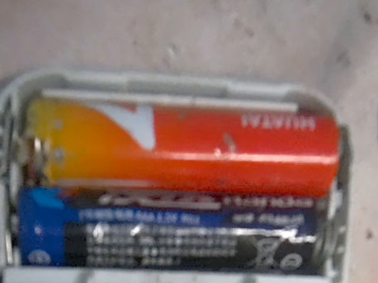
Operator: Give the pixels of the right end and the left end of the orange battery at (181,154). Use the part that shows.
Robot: (338,166) and (25,143)
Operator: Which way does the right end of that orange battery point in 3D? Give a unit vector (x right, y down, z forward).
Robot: [0.99, 0.08, 0.11]
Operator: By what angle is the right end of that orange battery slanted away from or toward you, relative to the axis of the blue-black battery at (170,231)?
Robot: 3 degrees toward me.
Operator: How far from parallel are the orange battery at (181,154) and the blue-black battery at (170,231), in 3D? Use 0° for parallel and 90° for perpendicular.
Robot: 4 degrees.
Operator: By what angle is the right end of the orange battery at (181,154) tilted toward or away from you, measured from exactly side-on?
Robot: 6 degrees away from me.
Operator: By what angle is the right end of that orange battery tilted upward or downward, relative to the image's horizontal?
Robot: 4 degrees downward.
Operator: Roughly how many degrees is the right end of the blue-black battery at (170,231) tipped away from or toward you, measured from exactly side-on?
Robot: 9 degrees away from me.
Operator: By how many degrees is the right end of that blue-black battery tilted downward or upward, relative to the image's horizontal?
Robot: 0 degrees.
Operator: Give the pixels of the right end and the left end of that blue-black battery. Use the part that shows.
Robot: (327,231) and (15,231)
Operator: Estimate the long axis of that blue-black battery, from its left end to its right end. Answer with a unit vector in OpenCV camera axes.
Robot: [0.99, 0.03, 0.17]
